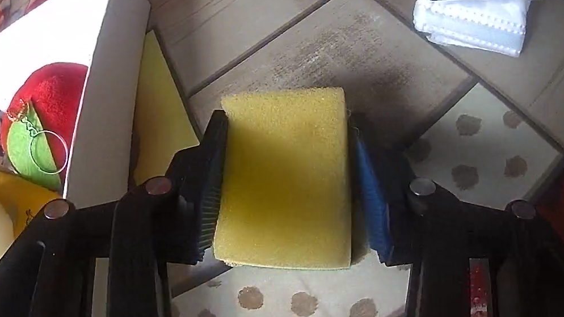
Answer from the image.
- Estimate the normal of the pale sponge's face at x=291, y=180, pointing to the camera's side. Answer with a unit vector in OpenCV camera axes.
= (-0.16, -0.15, -0.98)
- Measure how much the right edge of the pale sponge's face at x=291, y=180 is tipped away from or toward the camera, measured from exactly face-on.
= 8° toward
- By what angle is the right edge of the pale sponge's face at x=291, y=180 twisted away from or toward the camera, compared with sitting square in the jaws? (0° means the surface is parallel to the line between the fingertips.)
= 9° toward
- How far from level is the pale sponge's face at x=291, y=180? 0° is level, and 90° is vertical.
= 16°
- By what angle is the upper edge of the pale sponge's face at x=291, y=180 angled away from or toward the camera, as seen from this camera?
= 5° away
